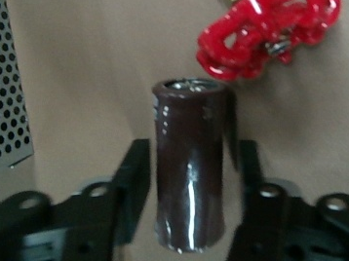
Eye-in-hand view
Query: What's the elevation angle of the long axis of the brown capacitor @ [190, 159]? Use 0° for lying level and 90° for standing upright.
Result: 0°.
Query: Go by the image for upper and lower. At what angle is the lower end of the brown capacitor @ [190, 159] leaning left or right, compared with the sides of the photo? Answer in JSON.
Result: {"direction": "left", "degrees": 2}
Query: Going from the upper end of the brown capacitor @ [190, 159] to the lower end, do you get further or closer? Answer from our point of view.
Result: Further.
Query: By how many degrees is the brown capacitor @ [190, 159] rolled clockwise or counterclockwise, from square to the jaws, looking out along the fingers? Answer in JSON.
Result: {"direction": "clockwise", "degrees": 3}
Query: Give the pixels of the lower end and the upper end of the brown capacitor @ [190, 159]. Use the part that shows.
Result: [187, 252] and [192, 78]
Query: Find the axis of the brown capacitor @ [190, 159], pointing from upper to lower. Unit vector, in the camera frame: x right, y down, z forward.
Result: x=-0.01, y=0.94, z=0.34
